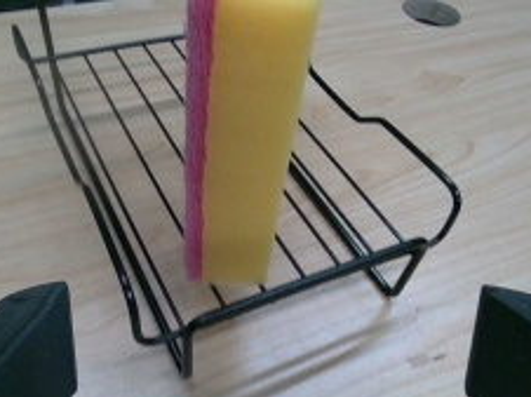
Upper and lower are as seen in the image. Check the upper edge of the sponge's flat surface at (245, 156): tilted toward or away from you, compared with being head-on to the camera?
Toward me.
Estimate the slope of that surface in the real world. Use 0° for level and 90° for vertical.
87°.
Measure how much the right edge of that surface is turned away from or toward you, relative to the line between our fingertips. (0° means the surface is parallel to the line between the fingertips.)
Away from me by 1°.
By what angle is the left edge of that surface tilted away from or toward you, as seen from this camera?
Toward me by 3°.
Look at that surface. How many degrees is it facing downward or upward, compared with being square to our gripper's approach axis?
Downward by 34°.
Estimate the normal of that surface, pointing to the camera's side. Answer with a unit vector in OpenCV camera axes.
[0.07, 0.67, -0.74]
